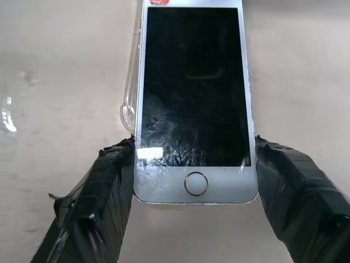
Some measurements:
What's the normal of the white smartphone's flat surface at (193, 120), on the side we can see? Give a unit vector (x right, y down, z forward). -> x=-0.02, y=-0.27, z=-0.96
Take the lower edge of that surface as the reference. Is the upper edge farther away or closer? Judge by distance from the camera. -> Farther away
